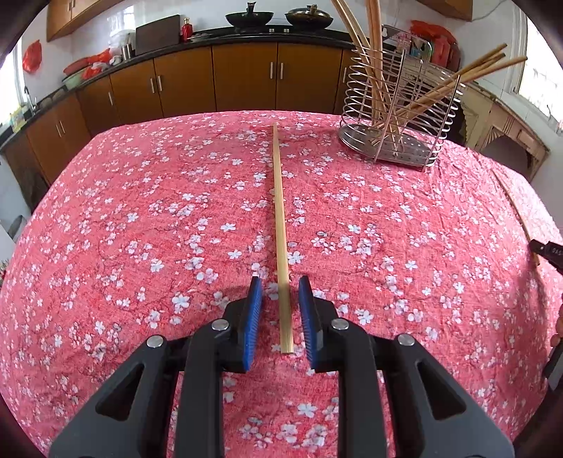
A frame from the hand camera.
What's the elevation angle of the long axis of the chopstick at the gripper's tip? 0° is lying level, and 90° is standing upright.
0°
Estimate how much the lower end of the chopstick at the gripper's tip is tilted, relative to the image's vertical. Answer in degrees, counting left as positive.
-3
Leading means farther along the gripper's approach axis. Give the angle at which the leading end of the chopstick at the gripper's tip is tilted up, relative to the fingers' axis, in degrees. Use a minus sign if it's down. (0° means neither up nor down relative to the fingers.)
36
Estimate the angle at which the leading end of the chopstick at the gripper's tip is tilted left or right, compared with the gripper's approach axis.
3° left
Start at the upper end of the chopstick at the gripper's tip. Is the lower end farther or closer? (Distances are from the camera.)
closer
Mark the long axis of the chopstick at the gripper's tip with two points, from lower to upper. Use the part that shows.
(287, 354) and (274, 124)
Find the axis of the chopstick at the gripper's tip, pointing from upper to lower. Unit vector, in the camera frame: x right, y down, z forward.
(0.04, 0.78, -0.62)
